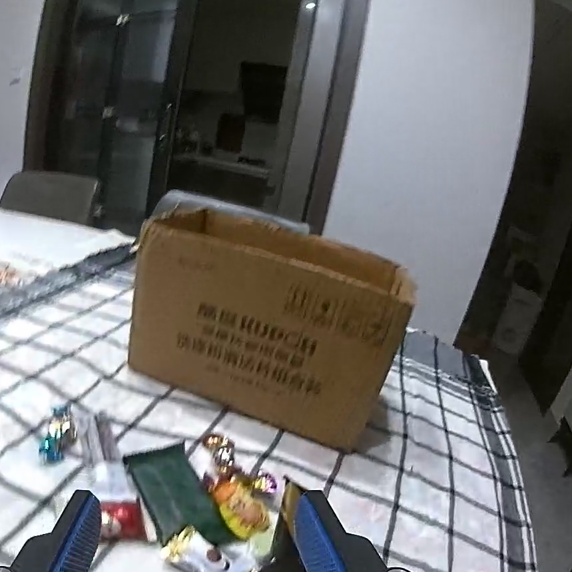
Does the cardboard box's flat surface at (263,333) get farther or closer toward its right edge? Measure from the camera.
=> closer
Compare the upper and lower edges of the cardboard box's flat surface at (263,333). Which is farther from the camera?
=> lower
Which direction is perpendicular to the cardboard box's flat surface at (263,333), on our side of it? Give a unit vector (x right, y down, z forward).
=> [-0.23, 0.26, -0.94]
